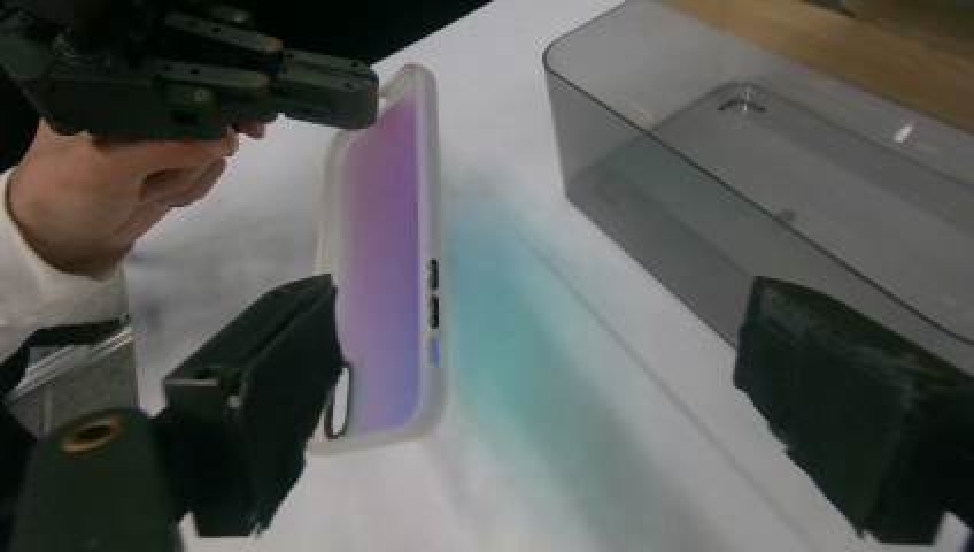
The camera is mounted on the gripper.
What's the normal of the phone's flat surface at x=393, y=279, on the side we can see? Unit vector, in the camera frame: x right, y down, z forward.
x=-0.76, y=-0.25, z=-0.60
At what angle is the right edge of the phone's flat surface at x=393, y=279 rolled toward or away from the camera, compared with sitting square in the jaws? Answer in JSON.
{"direction": "toward", "degrees": 50}
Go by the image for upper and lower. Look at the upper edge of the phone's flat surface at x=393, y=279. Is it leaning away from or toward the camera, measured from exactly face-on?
away
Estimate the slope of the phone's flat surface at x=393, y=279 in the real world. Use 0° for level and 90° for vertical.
38 degrees
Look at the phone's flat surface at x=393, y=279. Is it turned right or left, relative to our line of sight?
left
